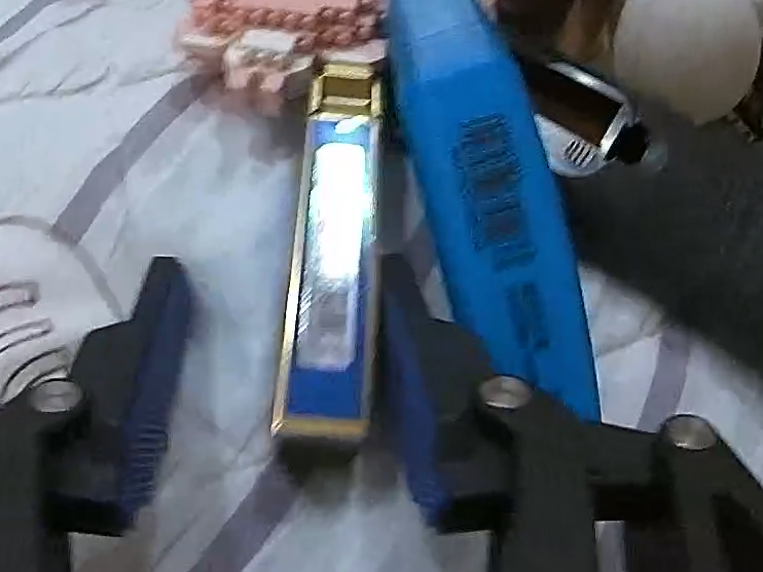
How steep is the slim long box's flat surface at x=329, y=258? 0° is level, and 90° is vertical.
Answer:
5°
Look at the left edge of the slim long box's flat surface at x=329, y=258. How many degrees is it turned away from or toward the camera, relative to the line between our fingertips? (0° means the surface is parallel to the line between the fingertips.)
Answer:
Away from the camera by 7°
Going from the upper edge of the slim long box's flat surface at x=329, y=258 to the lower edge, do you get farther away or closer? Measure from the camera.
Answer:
Closer
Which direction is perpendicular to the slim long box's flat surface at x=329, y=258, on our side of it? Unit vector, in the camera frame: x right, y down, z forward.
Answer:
x=0.04, y=-0.39, z=-0.92
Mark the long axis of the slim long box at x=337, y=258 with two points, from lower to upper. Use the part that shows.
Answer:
x=319, y=457 and x=350, y=57
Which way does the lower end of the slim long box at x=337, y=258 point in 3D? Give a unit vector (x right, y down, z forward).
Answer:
x=-0.03, y=0.92, z=-0.39
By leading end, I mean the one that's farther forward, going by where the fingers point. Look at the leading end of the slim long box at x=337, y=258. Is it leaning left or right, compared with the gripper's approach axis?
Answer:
Right
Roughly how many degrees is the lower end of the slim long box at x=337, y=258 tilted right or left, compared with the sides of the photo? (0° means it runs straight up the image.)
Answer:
Left by 4°
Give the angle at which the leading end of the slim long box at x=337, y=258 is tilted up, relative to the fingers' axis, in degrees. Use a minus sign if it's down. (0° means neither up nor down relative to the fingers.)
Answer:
37
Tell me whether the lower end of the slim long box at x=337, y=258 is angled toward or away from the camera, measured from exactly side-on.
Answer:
Toward the camera
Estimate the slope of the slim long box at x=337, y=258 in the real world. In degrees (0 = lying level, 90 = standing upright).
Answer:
3°
